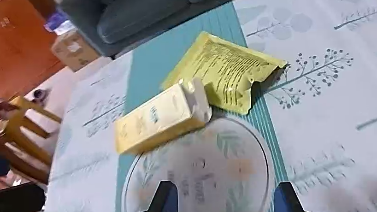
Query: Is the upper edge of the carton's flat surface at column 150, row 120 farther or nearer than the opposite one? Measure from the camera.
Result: Farther.
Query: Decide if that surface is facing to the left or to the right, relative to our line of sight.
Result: Left.
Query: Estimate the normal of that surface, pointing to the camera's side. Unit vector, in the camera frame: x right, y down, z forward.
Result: [-0.44, -0.32, -0.84]
